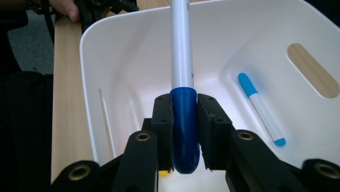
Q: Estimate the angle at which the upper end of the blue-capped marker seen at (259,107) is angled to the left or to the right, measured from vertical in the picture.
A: 30 degrees to the left
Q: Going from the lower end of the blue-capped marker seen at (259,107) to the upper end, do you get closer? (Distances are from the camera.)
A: No
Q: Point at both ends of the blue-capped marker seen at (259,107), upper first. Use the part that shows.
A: (239,73) and (282,145)
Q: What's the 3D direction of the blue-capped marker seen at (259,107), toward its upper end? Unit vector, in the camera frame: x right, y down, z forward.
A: (-0.29, -0.85, 0.44)
